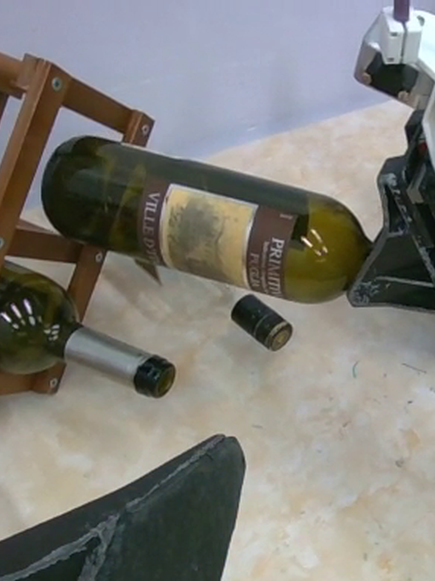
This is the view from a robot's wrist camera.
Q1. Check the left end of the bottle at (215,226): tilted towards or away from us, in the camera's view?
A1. away

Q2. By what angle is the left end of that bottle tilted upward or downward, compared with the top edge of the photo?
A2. up by 17°

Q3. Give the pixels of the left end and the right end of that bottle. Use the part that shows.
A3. (43,174) and (362,270)

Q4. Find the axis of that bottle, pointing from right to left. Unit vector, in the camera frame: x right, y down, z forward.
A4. [-0.87, -0.27, 0.42]

